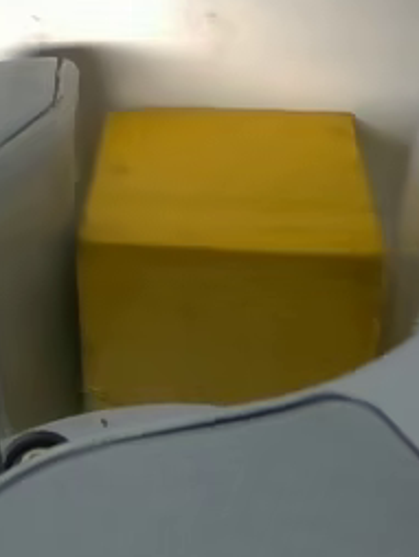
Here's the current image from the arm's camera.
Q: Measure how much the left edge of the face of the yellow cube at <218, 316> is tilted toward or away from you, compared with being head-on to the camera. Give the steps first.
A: Normal (right, down, forward): (-0.02, 0.59, -0.81)
Result: Away from me by 1°.
